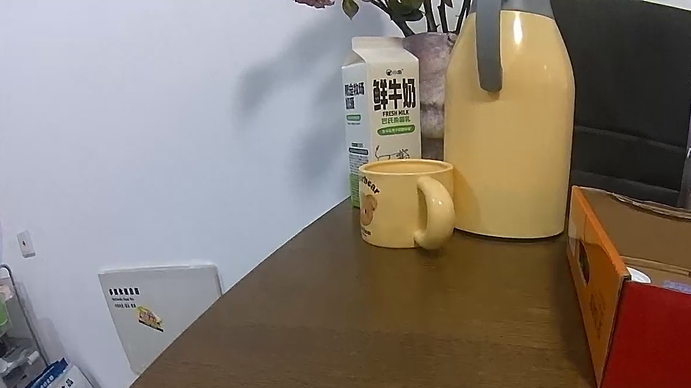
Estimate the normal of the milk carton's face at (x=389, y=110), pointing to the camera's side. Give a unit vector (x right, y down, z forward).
(0.39, 0.13, -0.91)

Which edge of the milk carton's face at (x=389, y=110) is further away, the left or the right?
right

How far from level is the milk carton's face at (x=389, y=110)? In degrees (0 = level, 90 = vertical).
88 degrees

